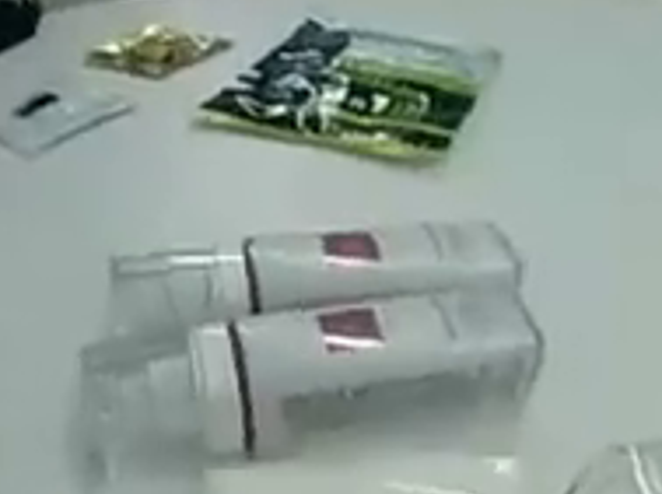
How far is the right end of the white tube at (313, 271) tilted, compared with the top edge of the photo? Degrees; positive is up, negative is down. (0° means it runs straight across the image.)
8
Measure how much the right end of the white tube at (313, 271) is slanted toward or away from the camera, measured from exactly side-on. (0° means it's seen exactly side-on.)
9° away
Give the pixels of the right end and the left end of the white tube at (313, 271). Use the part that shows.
(518, 250) and (110, 304)
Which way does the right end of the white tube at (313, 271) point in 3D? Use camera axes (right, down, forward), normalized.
[0.98, -0.12, 0.17]
